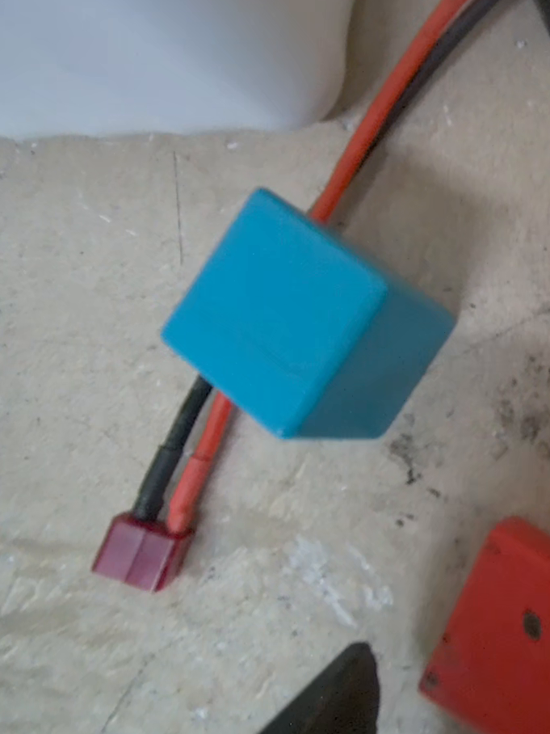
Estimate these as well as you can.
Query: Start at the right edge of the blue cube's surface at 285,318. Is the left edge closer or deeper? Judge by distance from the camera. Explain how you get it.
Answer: Normal (right, down, forward): x=-0.58, y=-0.06, z=-0.81
Result: deeper
